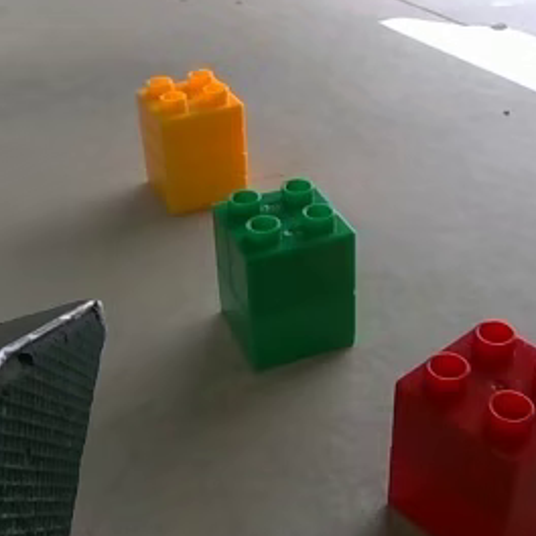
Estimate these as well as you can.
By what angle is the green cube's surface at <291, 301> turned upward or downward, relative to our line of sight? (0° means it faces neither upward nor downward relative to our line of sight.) 30 degrees down.
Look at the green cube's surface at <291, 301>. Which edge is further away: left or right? Right.
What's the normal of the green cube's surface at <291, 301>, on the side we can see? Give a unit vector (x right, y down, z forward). (0.23, 0.46, -0.86)
